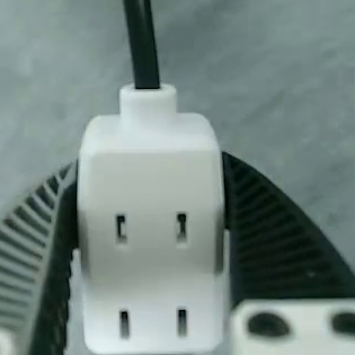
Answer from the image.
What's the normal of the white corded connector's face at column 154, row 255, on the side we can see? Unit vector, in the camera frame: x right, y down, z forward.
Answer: x=0.04, y=0.30, z=-0.95
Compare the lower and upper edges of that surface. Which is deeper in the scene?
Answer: Lower.
